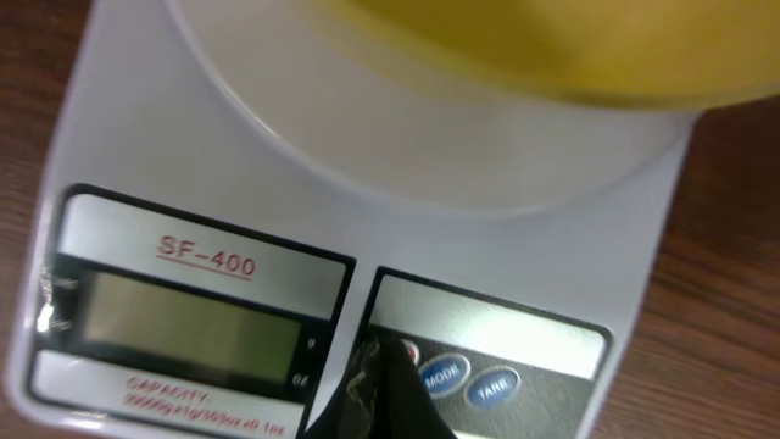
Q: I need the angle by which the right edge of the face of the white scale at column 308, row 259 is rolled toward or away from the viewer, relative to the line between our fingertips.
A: Away by 5°
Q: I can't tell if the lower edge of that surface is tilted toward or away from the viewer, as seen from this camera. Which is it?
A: Away
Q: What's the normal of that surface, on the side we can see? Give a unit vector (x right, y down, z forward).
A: (0.09, 0.14, -0.99)
